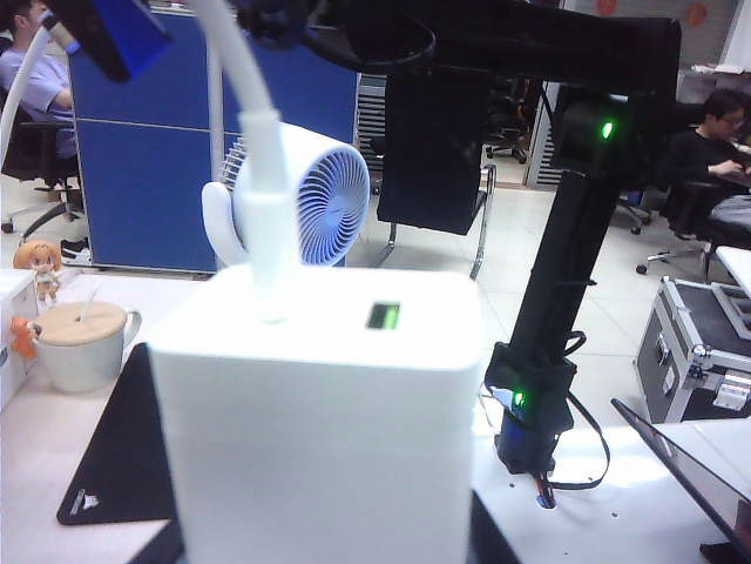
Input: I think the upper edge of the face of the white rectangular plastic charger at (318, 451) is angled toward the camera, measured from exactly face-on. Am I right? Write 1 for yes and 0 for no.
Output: 1
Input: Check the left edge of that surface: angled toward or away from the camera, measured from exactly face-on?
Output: away
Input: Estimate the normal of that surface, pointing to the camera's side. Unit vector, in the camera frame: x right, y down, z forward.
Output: (-0.12, 0.37, -0.92)
